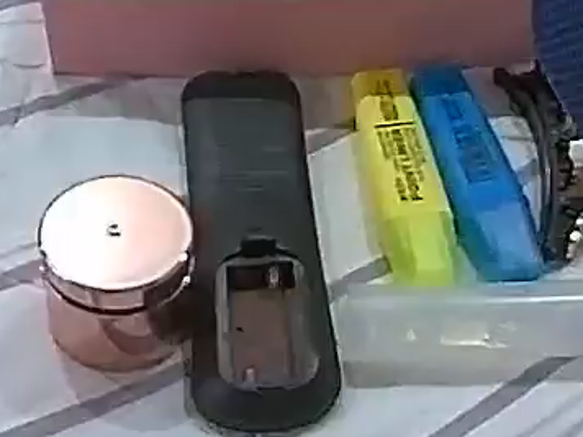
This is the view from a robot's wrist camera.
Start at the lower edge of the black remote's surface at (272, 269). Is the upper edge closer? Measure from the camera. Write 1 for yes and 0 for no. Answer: 0
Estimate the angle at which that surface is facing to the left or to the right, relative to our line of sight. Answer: right by 4 deg
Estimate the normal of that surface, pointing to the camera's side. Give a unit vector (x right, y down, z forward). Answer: x=0.07, y=-0.57, z=-0.82
